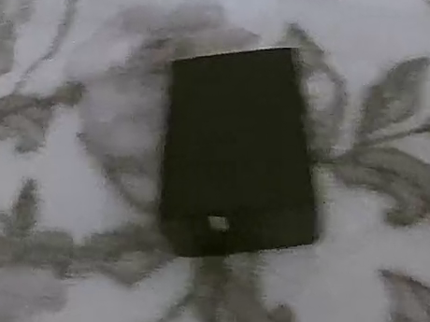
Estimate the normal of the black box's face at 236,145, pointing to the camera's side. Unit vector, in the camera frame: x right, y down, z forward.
(-0.16, -0.48, -0.87)
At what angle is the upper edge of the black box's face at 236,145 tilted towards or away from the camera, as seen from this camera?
30° away
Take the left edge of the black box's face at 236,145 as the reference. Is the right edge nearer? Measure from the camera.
yes
